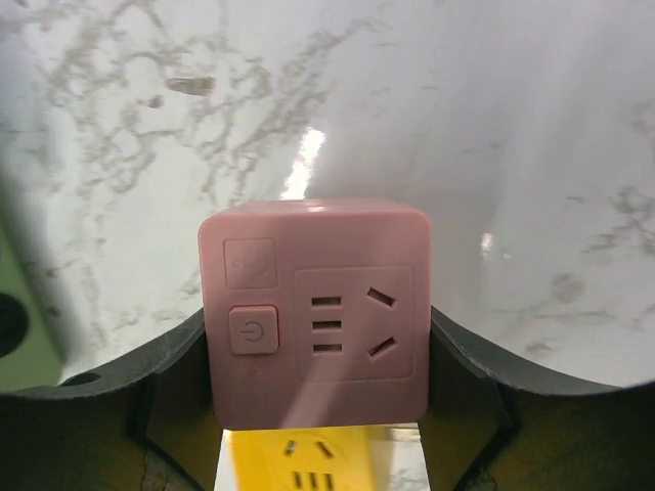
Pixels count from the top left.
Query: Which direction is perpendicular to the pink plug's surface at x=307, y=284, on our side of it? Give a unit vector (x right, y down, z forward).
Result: (0.03, 0.06, -1.00)
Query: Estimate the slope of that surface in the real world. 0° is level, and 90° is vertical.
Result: 19 deg
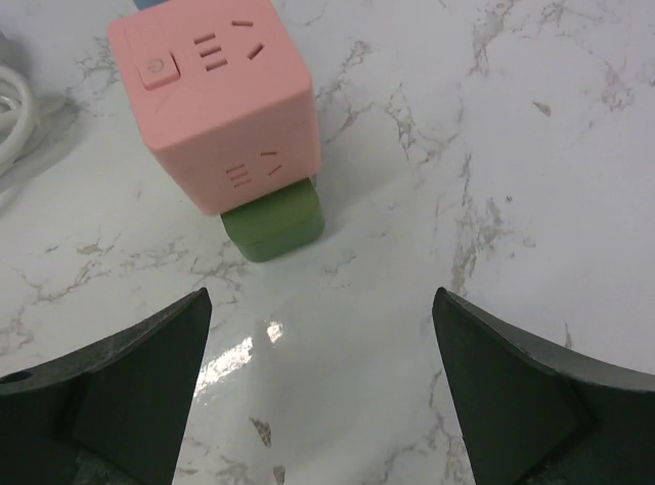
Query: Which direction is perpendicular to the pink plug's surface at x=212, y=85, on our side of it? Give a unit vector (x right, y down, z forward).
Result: (-0.02, -0.29, -0.96)
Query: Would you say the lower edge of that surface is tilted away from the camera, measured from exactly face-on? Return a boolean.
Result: false
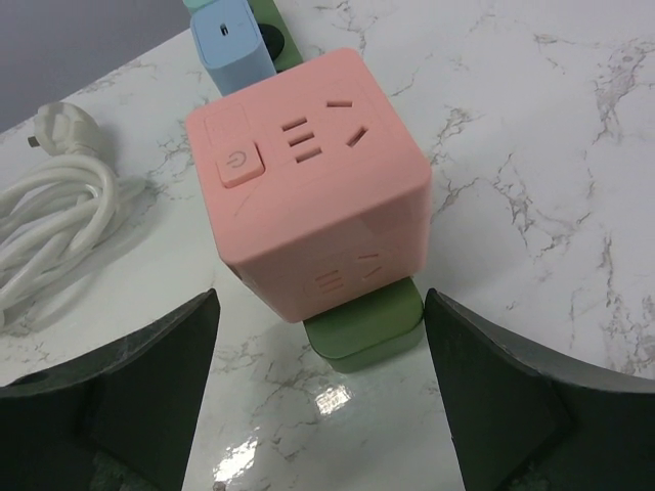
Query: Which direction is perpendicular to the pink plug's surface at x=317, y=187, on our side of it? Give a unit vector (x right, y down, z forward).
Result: (-0.16, -0.41, -0.90)
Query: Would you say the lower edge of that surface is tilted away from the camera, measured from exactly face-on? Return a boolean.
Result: false
